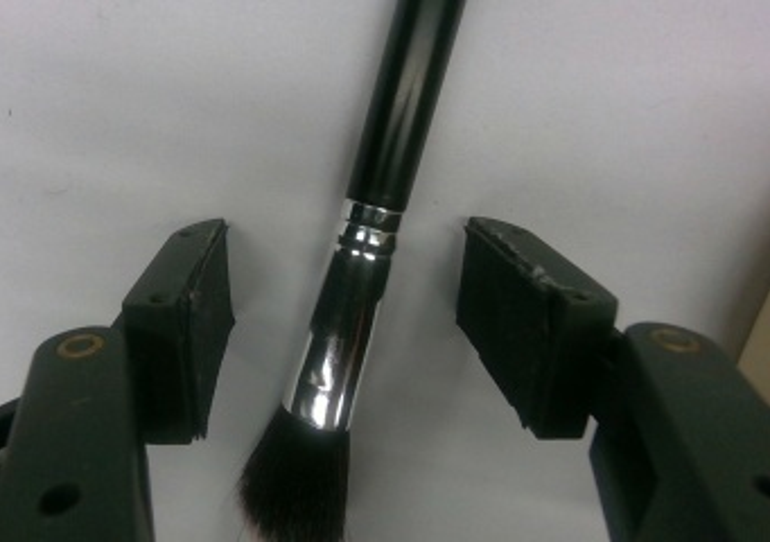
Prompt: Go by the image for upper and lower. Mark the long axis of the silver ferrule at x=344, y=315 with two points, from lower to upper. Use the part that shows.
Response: x=314, y=427 and x=373, y=206

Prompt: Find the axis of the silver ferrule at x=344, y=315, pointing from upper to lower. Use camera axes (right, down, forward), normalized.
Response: (-0.26, 0.96, 0.14)

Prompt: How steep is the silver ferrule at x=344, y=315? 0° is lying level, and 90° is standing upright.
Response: 4°

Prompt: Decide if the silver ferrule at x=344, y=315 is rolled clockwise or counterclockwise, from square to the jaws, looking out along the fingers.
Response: CW

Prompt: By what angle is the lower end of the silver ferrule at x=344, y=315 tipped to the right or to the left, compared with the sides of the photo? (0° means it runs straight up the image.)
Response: left by 15°

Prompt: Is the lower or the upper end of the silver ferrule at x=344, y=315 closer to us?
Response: upper

